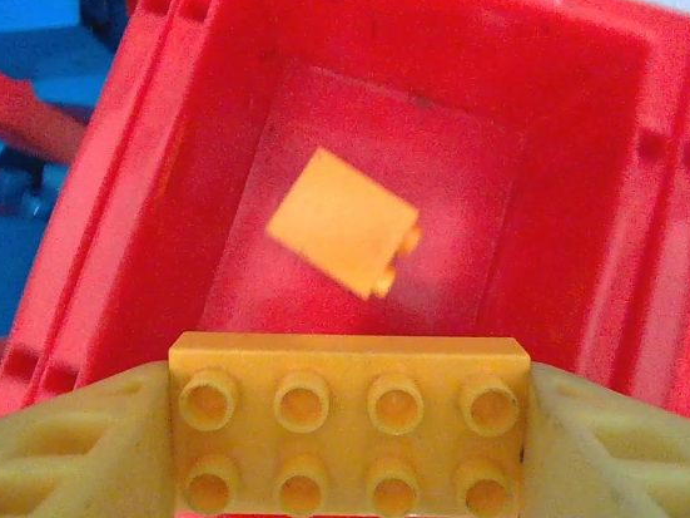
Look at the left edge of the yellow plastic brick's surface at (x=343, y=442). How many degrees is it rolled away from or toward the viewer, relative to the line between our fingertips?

1 degree toward.

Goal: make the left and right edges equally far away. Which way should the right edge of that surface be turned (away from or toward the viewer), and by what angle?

0 degrees.

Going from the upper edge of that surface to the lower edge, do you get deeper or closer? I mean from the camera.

Deeper.

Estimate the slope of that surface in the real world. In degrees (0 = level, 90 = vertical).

10 degrees.

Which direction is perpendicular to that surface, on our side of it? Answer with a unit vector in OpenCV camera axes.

[0.01, 0.16, -0.99]

